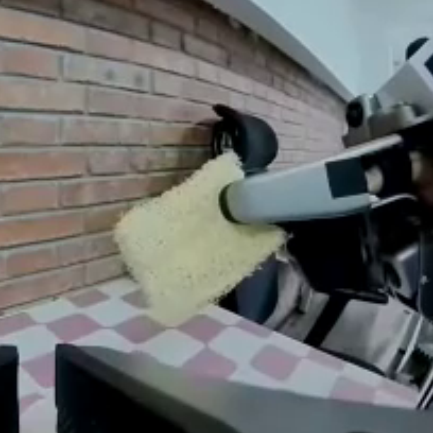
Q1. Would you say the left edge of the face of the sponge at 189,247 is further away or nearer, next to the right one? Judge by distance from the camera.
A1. Nearer.

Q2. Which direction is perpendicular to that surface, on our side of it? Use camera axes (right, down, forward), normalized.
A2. [0.29, -0.20, -0.94]

